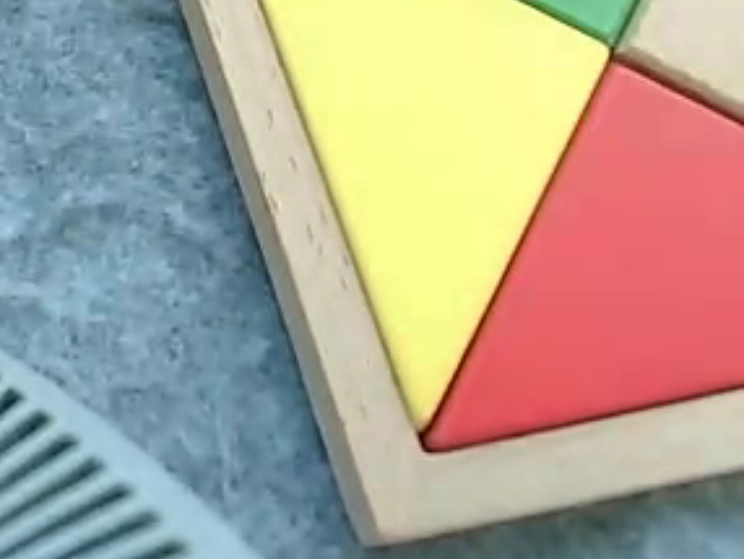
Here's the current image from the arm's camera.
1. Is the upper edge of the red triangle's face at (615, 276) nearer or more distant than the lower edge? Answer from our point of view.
more distant
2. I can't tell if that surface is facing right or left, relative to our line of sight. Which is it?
right
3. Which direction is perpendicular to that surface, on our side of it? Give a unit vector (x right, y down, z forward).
[0.34, -0.28, -0.90]
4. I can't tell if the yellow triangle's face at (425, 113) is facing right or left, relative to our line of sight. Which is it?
right
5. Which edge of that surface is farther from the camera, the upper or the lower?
the upper edge
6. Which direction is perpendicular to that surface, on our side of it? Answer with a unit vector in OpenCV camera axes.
[0.32, -0.30, -0.90]
